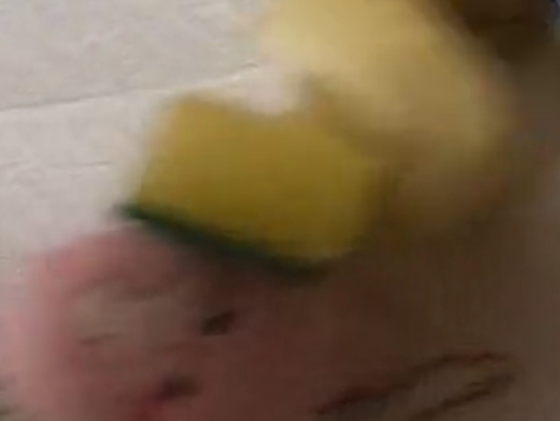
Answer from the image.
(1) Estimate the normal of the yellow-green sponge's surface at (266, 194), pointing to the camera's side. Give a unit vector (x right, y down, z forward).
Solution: (-0.18, 0.22, -0.96)
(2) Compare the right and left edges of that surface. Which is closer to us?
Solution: right
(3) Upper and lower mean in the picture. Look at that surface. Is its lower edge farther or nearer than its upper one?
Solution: farther
